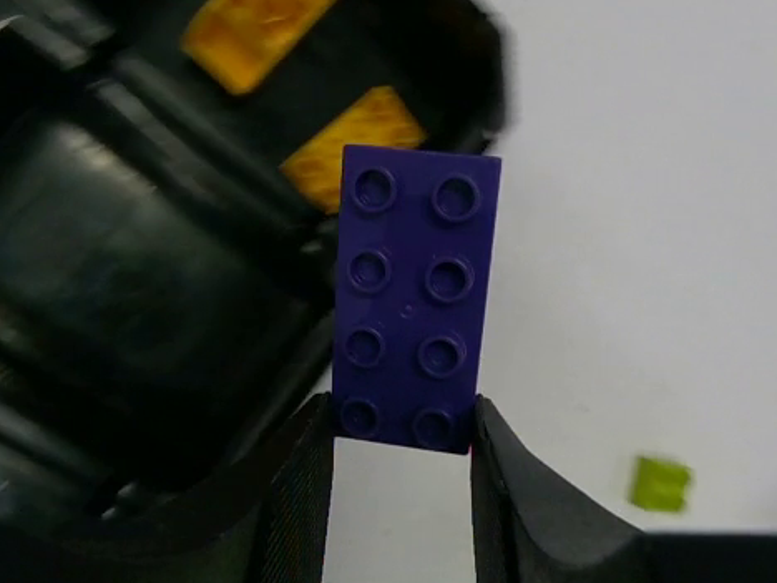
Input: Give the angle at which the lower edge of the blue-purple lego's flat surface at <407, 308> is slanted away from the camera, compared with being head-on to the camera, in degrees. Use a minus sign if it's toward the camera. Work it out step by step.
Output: Normal (right, down, forward): (-0.12, 0.20, -0.97)
Result: 13
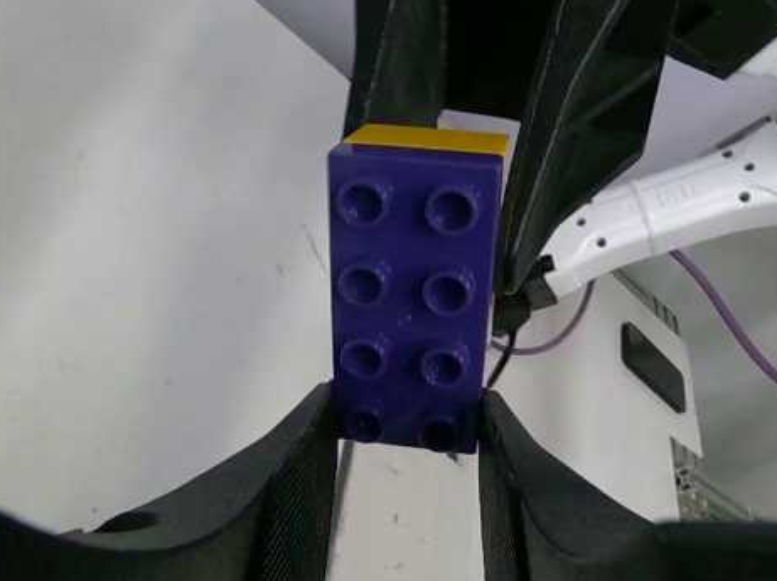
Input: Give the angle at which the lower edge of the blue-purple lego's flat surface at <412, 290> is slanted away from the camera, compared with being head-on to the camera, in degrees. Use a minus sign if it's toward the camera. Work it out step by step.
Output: Normal (right, down, forward): (-0.16, 0.36, -0.92)
Result: 21
